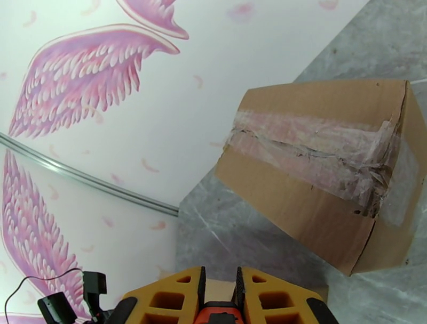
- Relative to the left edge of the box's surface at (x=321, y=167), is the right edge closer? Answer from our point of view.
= Yes
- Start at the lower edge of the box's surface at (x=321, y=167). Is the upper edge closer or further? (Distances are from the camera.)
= Further
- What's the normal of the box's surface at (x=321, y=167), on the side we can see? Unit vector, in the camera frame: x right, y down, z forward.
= (-0.86, -0.34, -0.38)
